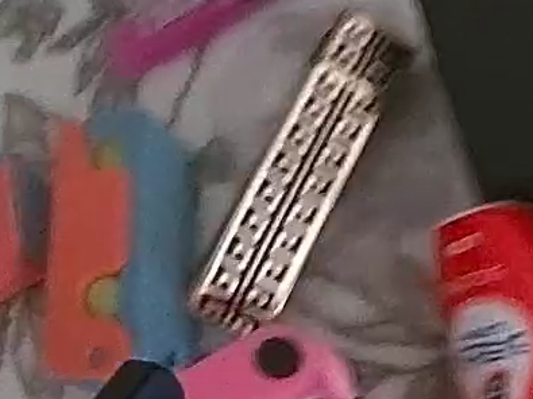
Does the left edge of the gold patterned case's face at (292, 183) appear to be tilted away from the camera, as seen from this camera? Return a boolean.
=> False
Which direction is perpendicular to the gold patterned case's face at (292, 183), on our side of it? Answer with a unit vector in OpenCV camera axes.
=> (0.20, -0.01, -0.98)
